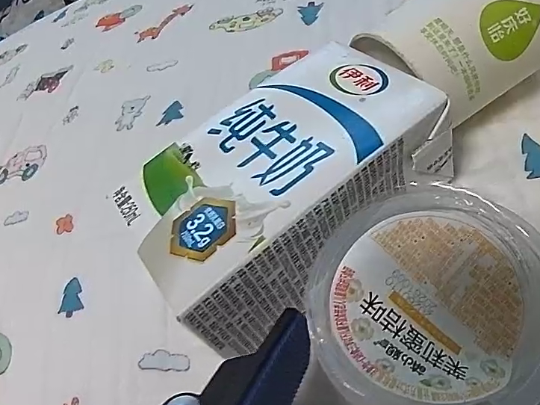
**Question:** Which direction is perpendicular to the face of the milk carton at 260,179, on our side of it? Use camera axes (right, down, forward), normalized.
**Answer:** [-0.31, -0.63, -0.71]

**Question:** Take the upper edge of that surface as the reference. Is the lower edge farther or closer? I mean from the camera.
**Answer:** Closer.

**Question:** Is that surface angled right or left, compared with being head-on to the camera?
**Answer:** Left.

